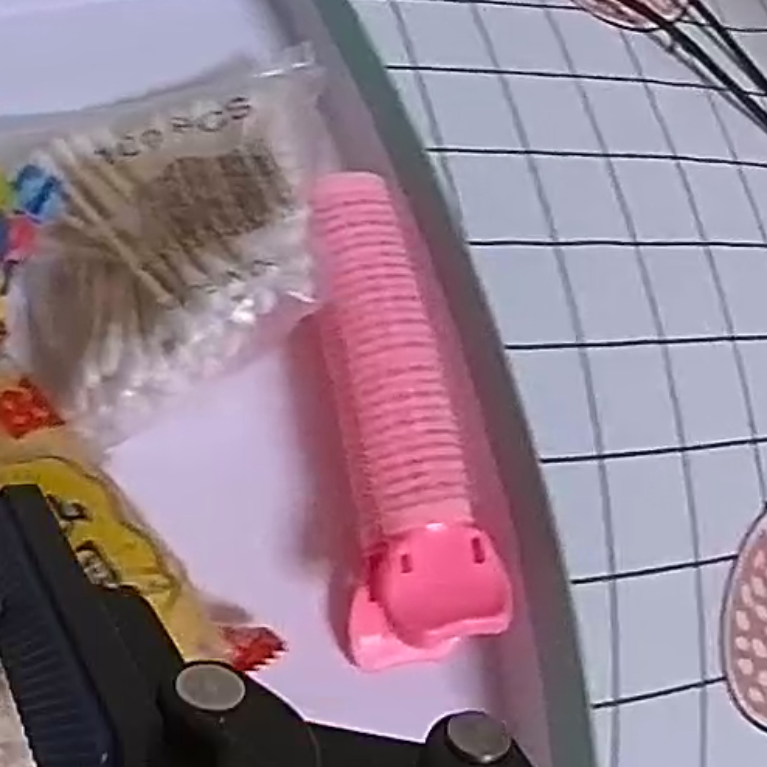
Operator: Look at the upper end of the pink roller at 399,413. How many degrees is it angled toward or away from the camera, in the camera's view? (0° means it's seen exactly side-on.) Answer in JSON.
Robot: {"direction": "away", "degrees": 21}
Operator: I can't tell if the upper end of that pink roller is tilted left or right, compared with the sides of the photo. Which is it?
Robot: left
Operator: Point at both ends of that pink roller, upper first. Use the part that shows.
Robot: 339,172 and 434,658
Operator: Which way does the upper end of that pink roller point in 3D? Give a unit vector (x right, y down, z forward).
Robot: (-0.22, -0.90, 0.37)
